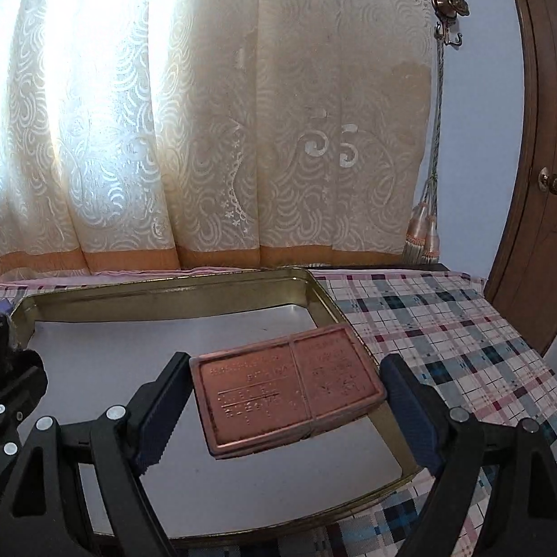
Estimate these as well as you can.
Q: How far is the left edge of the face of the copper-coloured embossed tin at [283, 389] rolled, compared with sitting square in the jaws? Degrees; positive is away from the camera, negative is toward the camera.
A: -5
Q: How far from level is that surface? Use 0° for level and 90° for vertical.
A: 14 degrees
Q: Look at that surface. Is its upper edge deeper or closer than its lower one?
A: Deeper
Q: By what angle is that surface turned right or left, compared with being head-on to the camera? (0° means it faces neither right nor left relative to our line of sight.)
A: Right by 5 degrees
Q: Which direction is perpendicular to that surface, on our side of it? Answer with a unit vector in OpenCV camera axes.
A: [0.07, -0.69, -0.72]
